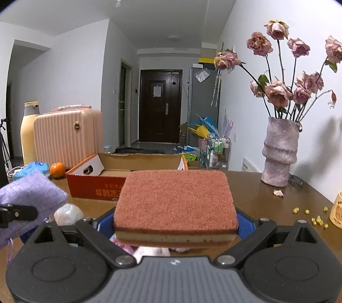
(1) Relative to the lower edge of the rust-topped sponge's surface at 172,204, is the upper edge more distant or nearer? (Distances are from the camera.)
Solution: more distant
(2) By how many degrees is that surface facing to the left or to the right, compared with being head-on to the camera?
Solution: right by 2 deg
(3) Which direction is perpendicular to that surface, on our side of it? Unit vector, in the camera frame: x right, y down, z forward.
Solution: x=0.02, y=-0.83, z=-0.56
